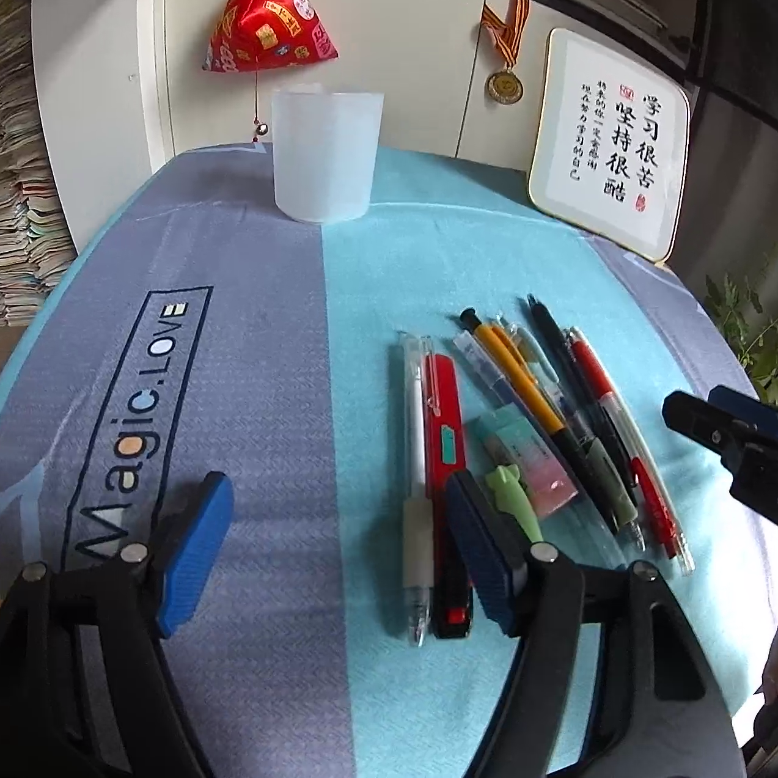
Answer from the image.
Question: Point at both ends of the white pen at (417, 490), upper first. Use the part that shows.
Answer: (410, 333) and (415, 646)

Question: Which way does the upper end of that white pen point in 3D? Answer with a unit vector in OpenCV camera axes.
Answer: [0.00, -0.77, 0.64]

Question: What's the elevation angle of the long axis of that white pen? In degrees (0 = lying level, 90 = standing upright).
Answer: 1°

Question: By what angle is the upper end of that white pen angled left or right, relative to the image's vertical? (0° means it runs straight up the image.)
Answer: 1° left

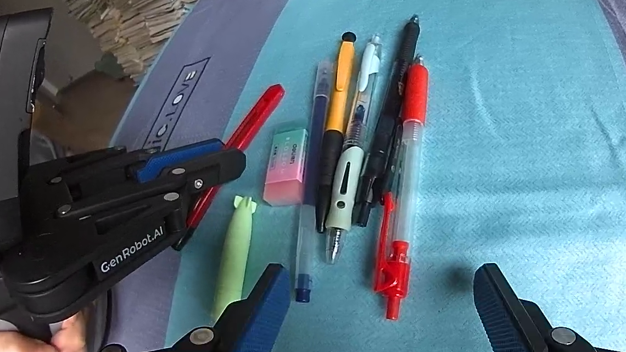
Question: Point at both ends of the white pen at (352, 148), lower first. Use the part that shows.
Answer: (331, 263) and (376, 35)

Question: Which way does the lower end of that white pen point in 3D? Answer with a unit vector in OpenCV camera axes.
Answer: [-0.21, 0.88, -0.43]

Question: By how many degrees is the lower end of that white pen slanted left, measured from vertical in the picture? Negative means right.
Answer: 11

